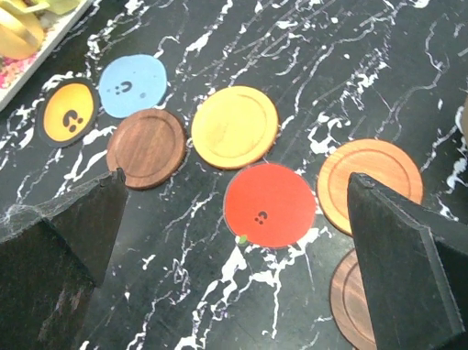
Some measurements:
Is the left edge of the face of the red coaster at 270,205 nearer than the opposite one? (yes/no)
No

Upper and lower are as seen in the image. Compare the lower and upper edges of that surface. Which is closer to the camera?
Lower

